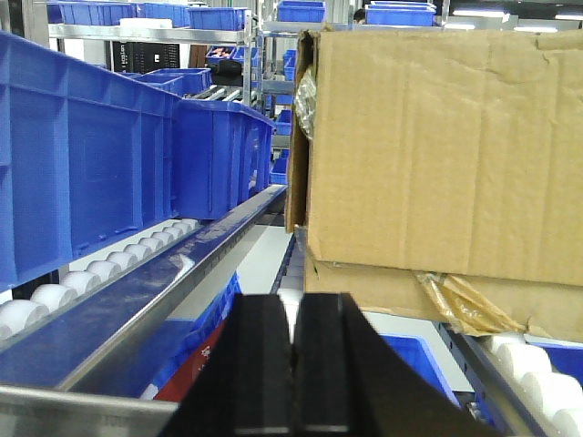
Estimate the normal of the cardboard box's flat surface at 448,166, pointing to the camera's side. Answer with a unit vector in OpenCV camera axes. x=-0.18, y=0.09, z=-0.98
